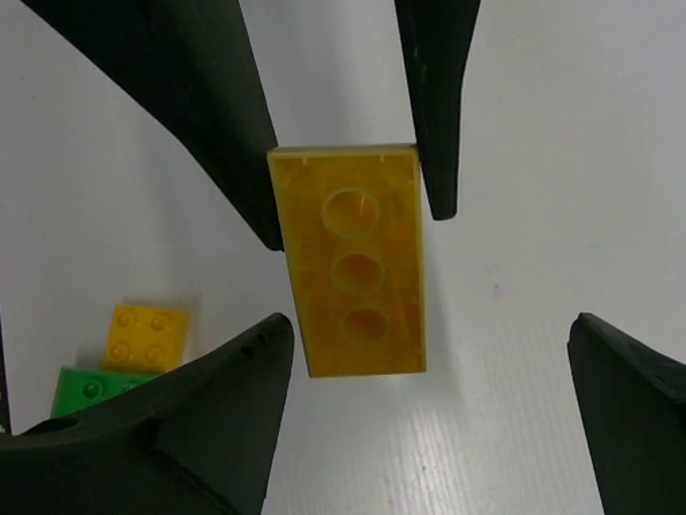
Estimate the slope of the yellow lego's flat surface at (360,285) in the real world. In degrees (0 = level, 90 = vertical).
36°
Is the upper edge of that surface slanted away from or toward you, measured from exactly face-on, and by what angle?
32° toward
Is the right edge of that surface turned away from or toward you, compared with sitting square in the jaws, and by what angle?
3° away
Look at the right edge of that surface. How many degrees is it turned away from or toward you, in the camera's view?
4° toward
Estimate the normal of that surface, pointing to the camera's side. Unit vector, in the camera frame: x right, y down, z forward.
(-0.08, 0.49, -0.87)
